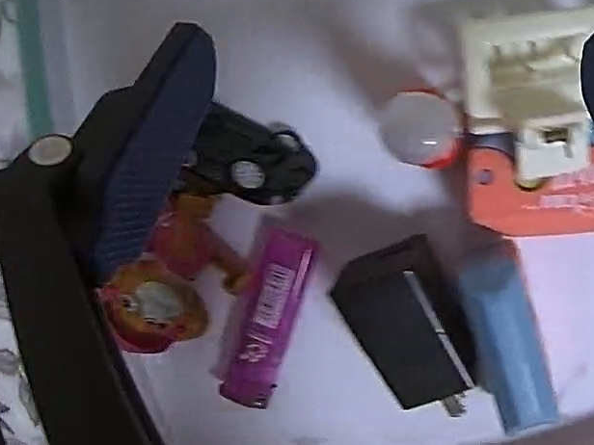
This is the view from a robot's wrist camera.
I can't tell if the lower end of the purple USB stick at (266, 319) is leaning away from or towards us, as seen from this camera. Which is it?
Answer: away
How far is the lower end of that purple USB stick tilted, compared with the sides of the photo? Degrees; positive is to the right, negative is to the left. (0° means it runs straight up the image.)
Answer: -19
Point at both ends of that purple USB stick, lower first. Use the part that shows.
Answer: (237, 403) and (295, 233)
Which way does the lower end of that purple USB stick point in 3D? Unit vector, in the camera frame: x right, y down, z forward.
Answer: x=-0.30, y=0.92, z=0.25
